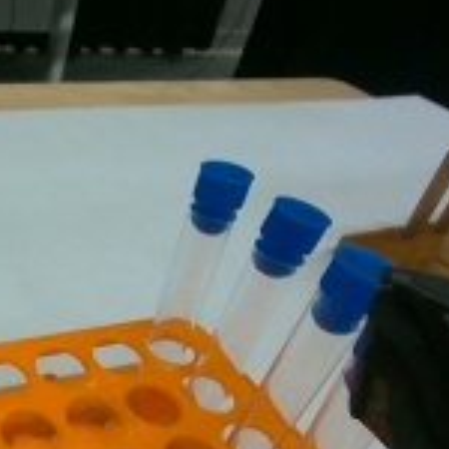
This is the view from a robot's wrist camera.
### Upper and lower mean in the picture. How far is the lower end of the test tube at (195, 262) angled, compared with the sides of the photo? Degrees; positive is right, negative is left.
-19

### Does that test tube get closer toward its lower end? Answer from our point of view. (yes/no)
no

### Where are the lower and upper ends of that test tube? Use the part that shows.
(160, 358) and (229, 162)

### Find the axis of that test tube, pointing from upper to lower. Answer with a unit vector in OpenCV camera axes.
[-0.29, 0.86, 0.42]

